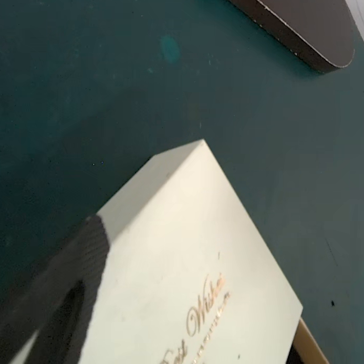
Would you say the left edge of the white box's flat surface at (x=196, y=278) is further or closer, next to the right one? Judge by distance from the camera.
Closer
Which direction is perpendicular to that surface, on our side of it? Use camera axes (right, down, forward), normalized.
(0.63, -0.16, -0.76)
